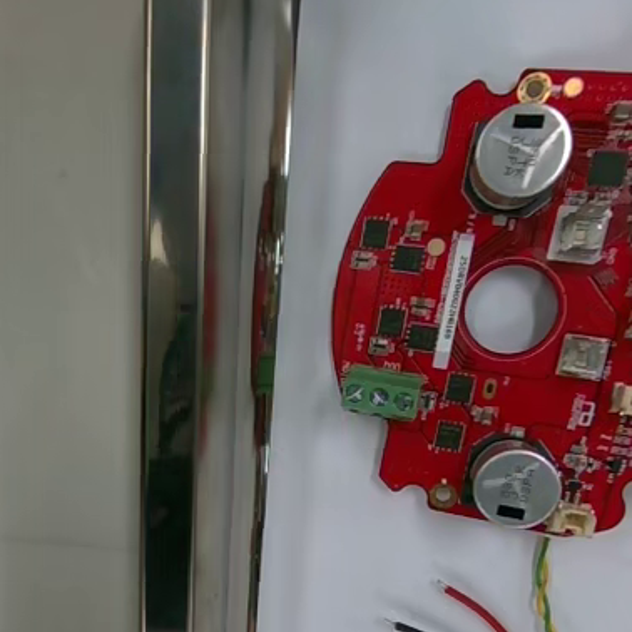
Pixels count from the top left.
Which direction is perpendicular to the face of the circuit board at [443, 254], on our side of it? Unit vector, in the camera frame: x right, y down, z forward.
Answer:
(-0.18, -0.02, -0.98)
